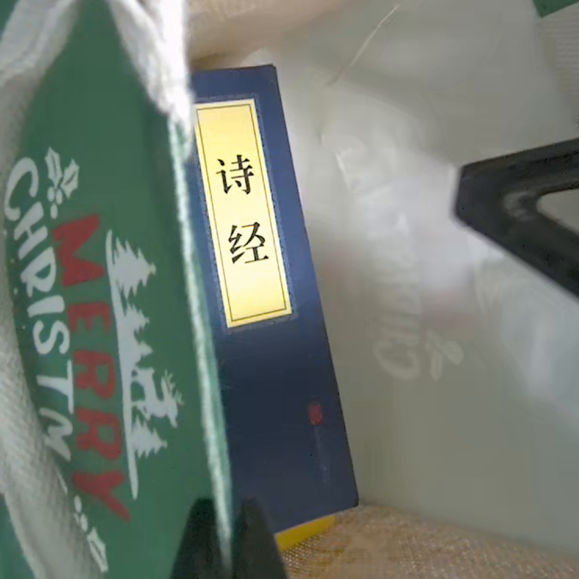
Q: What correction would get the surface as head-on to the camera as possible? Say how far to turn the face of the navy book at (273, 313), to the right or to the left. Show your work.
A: Normal (right, down, forward): [0.41, -0.03, -0.91]
Result: Turn it 23 deg to the left.
